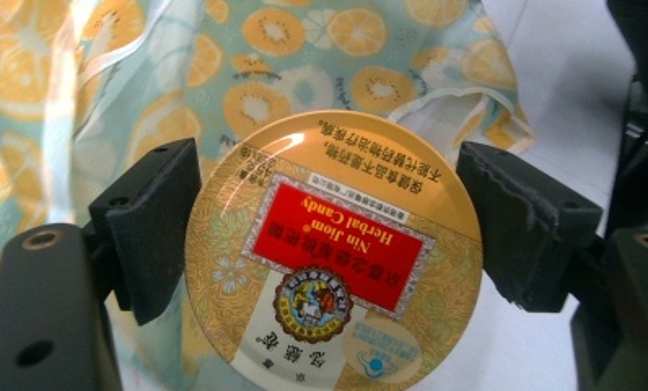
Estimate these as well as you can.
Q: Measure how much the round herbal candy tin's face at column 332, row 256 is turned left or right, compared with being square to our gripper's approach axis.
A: 1° left
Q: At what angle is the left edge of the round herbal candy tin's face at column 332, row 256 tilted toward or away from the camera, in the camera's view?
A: 4° toward
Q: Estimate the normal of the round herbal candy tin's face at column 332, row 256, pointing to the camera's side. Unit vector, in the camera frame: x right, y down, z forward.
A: [0.04, -0.02, -1.00]
